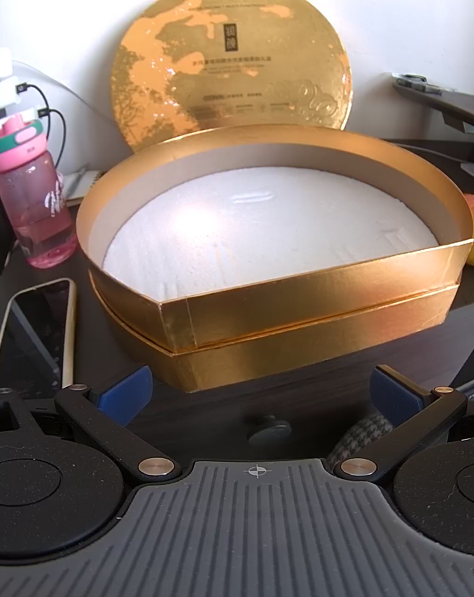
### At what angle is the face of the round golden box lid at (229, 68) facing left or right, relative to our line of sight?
4 degrees right

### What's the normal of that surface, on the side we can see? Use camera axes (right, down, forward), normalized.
[0.08, 0.38, -0.92]

